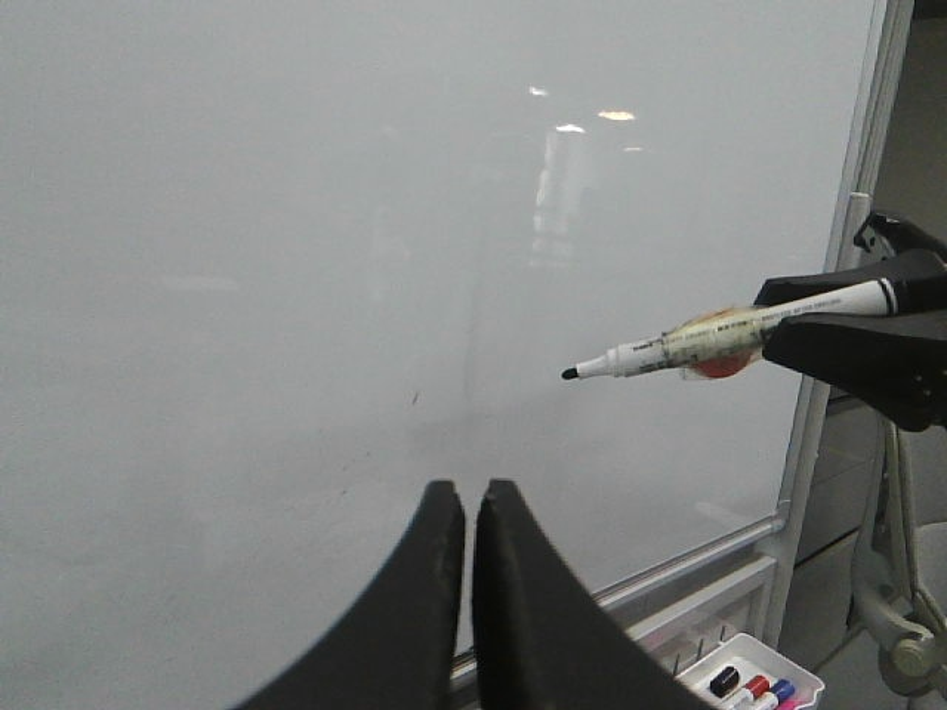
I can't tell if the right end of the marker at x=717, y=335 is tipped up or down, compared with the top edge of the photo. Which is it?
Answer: up
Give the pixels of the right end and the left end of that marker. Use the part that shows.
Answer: x=894, y=283 and x=564, y=381
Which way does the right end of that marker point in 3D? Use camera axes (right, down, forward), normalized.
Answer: (0.93, -0.29, -0.21)
